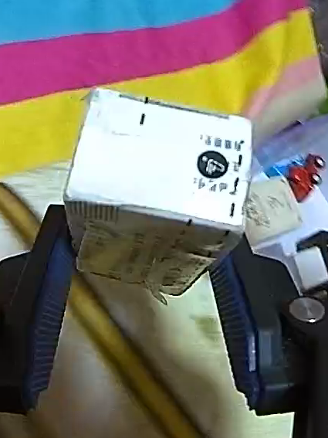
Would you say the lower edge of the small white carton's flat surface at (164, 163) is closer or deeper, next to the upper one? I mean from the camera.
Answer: Closer
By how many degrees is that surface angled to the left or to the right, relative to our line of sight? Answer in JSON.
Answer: {"direction": "right", "degrees": 6}
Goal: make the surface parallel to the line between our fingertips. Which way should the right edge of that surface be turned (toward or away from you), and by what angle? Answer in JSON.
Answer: {"turn": "toward", "degrees": 2}
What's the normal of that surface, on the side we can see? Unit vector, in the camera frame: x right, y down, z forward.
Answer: x=0.10, y=-0.27, z=-0.96
